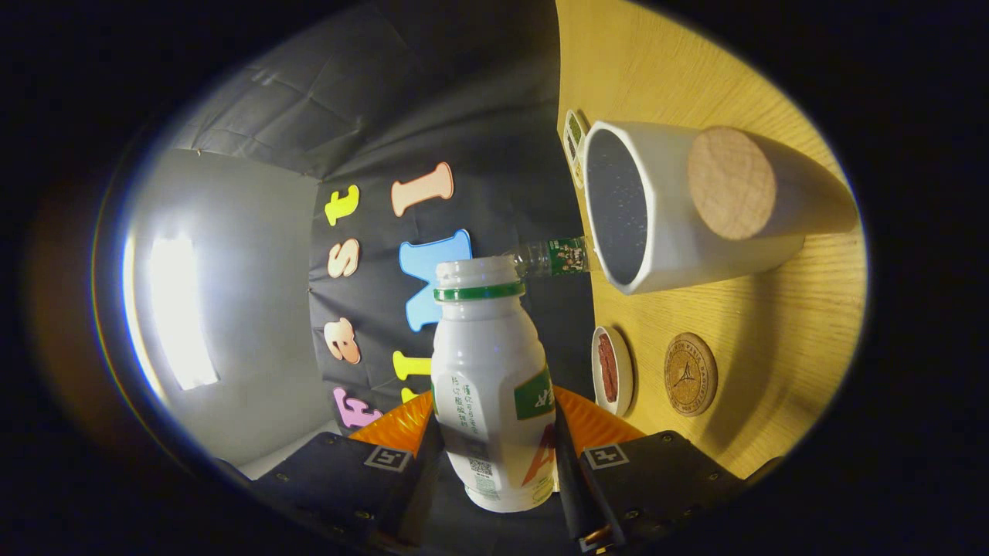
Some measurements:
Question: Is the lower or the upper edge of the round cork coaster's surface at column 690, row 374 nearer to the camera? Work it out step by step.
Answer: Normal (right, down, forward): x=-0.97, y=0.12, z=0.21
Result: Upper

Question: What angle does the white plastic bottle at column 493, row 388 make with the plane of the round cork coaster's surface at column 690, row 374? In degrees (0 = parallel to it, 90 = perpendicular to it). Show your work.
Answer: Ends: upper column 470, row 259; lower column 522, row 510
Axis, lower to upper (right, down, forward): x=-0.14, y=-0.98, z=0.10
Other normal: x=-0.97, y=0.12, z=0.21
Result: 3°

